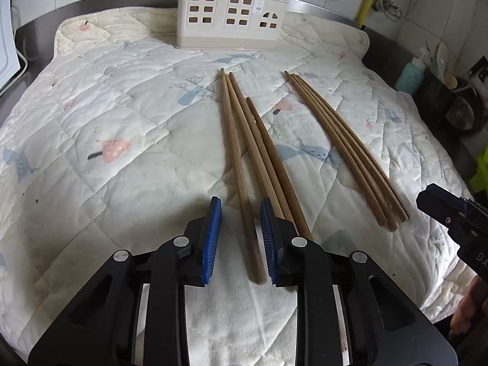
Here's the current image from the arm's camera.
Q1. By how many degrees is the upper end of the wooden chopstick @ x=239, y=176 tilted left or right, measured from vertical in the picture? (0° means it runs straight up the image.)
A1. 10 deg left.

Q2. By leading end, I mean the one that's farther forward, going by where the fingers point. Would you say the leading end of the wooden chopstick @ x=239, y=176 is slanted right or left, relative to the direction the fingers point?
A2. Left.

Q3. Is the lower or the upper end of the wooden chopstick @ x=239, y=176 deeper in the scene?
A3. The upper end.

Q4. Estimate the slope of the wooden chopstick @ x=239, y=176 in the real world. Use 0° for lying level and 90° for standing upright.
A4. 1 deg.

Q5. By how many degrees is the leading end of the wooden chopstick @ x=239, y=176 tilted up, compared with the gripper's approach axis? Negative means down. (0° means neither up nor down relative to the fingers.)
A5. 35

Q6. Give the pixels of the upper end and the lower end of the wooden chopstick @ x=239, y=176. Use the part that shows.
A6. x=220, y=69 and x=260, y=283

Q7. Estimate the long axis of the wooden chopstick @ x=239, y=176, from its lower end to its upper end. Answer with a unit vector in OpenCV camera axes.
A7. x=-0.16, y=-0.85, z=0.50

